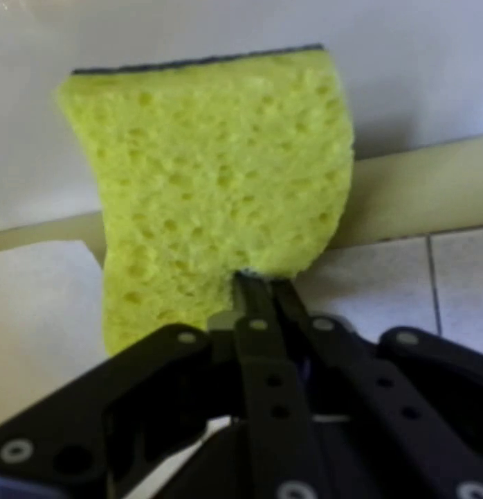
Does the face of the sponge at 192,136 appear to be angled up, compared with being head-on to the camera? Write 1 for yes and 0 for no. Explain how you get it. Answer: Normal (right, down, forward): (0.12, 0.52, -0.85)
Result: 0
